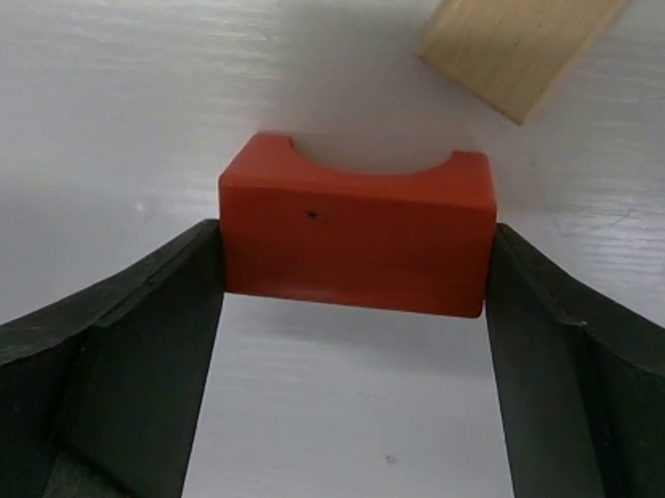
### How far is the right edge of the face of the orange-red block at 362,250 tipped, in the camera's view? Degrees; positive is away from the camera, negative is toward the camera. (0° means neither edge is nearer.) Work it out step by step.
Normal (right, down, forward): (-0.16, 0.45, -0.88)
Result: -7

